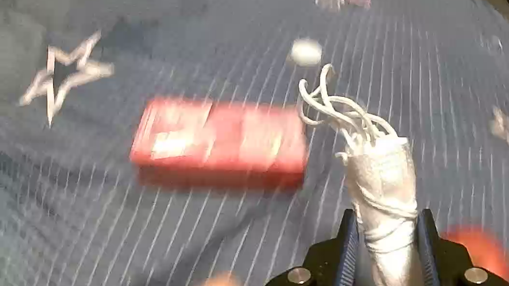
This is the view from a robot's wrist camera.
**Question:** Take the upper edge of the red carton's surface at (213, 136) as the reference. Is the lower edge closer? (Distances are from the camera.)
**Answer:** Yes

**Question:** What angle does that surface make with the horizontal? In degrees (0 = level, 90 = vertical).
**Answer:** 3°

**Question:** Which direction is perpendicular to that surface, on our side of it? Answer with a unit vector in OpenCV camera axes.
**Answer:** x=0.06, y=-0.57, z=-0.82

